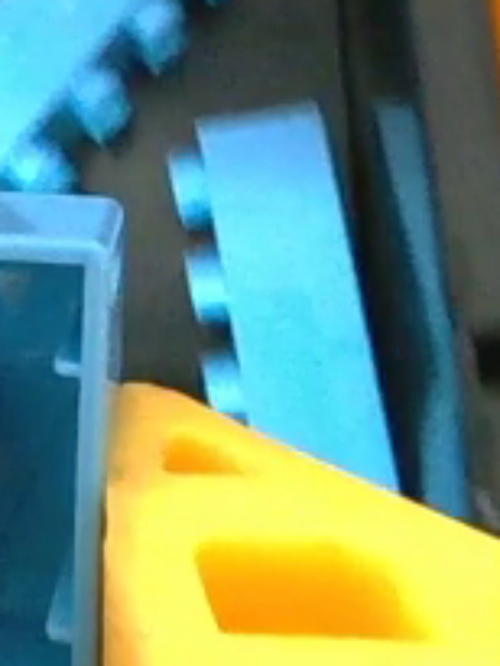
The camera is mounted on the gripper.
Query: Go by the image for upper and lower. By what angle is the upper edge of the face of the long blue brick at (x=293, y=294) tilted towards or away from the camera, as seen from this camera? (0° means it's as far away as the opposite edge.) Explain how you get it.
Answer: Normal (right, down, forward): x=0.02, y=-0.01, z=-1.00
Result: 2° away from the camera
